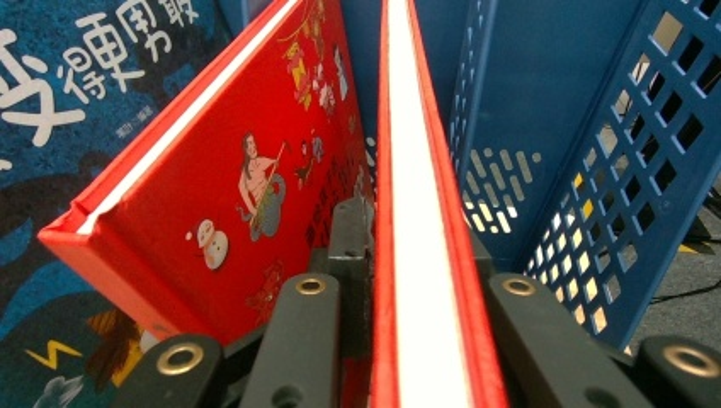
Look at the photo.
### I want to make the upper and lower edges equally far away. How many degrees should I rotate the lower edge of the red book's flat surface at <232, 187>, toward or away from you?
Turn it away from me by 2 deg

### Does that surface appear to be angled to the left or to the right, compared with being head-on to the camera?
To the right

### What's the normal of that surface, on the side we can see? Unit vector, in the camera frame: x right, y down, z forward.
[0.97, 0.00, -0.26]

